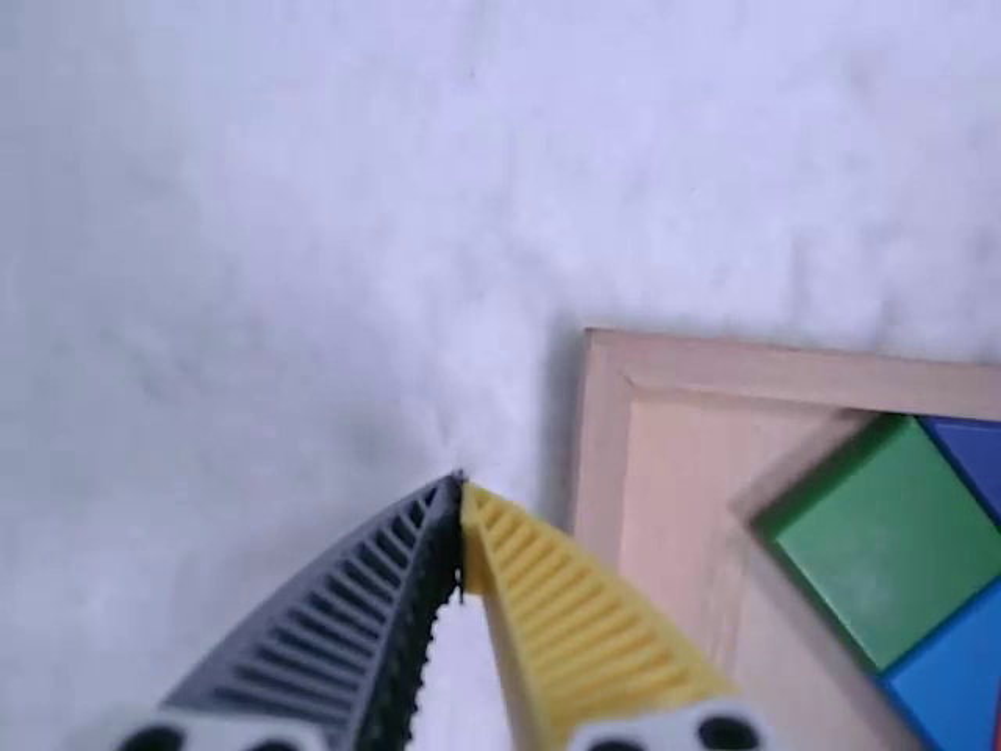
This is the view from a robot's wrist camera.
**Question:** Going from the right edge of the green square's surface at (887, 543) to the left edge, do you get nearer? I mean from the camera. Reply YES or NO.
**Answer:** YES

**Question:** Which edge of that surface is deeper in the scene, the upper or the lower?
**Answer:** lower

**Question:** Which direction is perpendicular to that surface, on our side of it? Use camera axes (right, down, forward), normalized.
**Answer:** (0.07, 0.10, -0.99)

